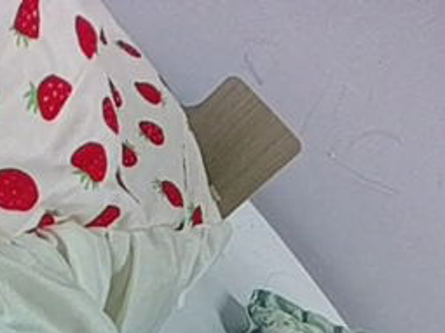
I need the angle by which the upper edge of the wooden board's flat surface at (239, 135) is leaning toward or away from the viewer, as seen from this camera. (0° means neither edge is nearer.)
away by 8°
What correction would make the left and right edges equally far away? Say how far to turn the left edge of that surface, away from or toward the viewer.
turn it away from the viewer by 3°
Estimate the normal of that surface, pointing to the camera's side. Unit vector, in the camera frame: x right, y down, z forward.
x=0.02, y=-0.08, z=-1.00
